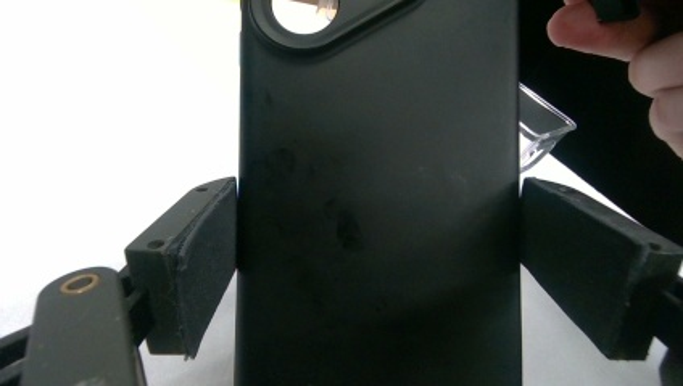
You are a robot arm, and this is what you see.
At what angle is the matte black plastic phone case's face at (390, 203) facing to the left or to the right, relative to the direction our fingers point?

To the left by 1°.

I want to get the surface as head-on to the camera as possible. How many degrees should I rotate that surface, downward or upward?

Turn it downward by 4°.

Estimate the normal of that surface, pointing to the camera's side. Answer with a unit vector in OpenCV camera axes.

x=-0.01, y=-0.09, z=-1.00

